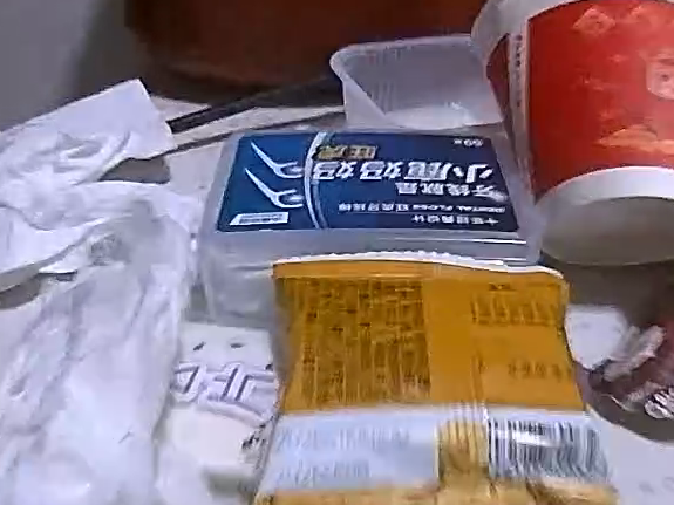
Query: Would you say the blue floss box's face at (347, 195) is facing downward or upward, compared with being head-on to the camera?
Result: up
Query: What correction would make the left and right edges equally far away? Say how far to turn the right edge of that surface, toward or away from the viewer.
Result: turn it 2 degrees away from the viewer
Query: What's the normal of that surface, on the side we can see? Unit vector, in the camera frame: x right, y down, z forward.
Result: x=-0.03, y=-0.78, z=-0.63
